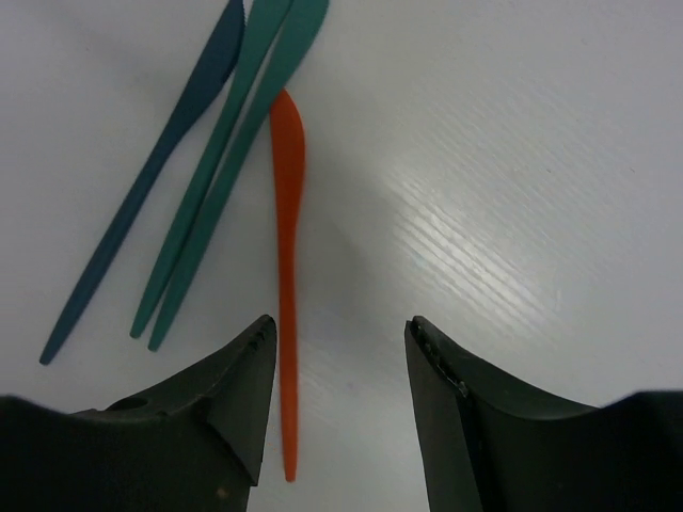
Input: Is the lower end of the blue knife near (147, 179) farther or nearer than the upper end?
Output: Farther
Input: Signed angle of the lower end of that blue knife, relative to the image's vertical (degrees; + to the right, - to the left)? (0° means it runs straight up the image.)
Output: -30
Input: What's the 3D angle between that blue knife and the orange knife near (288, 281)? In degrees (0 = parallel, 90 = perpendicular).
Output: 33°
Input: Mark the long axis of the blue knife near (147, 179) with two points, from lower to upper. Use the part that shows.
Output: (41, 363) and (248, 6)
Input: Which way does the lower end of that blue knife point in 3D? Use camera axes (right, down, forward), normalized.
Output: [-0.56, 0.81, 0.16]
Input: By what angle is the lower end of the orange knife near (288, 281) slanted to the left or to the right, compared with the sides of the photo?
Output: 1° to the right
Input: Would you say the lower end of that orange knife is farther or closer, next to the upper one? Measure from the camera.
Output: Farther
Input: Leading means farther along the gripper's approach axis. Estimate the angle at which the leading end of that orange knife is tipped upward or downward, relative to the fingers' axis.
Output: 53° upward
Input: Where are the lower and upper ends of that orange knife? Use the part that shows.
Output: (290, 481) and (286, 90)
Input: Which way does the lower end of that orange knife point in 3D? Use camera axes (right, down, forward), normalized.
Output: [-0.02, 0.98, 0.19]
